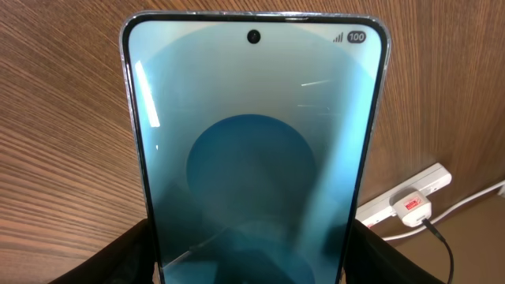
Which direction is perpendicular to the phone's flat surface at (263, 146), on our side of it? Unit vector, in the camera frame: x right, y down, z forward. x=-0.03, y=0.35, z=-0.94
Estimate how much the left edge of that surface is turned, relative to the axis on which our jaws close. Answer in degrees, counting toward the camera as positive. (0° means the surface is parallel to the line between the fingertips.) -1
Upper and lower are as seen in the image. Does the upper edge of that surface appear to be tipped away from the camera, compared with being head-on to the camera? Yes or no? no
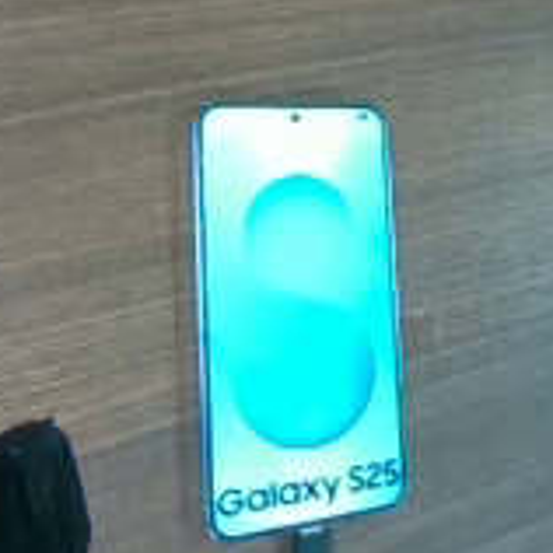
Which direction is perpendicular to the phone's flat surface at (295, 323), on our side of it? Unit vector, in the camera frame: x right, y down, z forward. x=0.29, y=-0.04, z=-0.96
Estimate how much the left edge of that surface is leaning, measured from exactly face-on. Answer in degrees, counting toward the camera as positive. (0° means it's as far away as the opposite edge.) 18
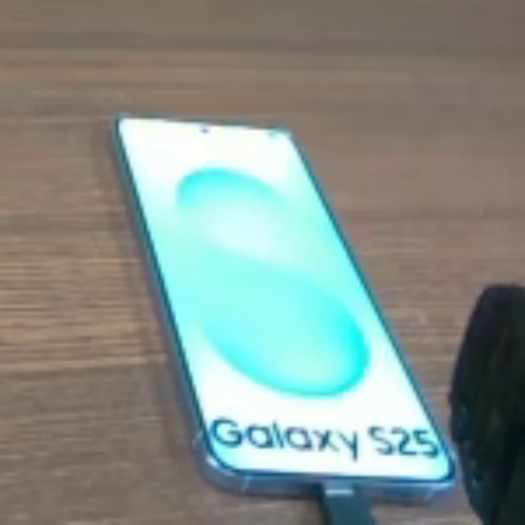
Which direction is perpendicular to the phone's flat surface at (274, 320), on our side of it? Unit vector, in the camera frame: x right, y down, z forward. x=0.30, y=-0.71, z=-0.64
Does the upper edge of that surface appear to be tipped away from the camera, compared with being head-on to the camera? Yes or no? yes
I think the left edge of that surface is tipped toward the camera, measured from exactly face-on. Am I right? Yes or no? yes
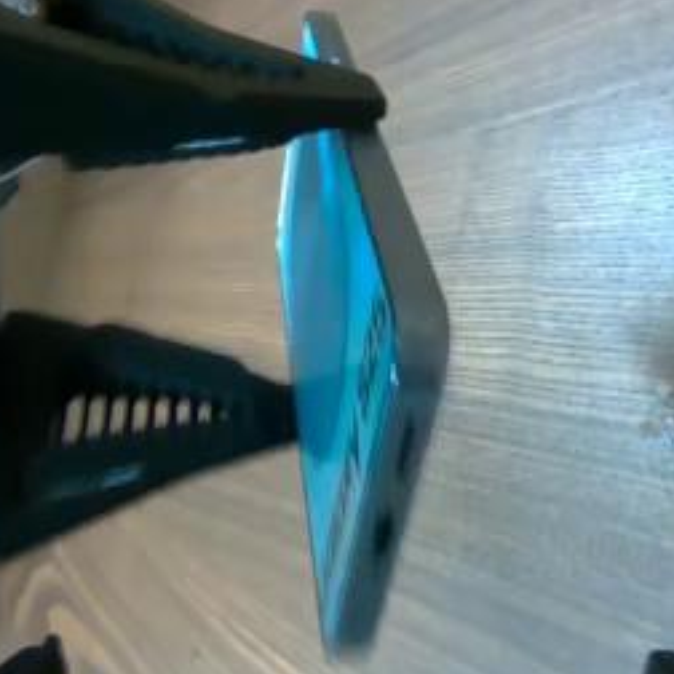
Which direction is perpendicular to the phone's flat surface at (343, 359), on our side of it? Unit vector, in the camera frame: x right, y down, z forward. x=-0.98, y=-0.04, z=-0.18
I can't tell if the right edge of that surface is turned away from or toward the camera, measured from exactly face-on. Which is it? toward
